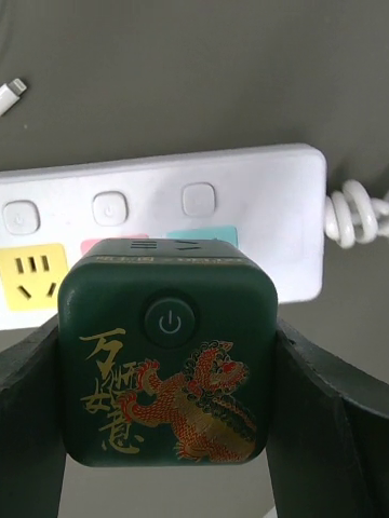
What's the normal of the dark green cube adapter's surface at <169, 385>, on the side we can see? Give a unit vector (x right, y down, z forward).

x=0.08, y=0.09, z=-0.99

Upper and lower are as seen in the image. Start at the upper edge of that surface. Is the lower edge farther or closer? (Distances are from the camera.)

Farther

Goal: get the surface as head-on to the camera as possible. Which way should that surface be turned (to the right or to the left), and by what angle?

Turn it to the left by 1°

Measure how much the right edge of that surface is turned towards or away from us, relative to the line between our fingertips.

Away from us by 2°

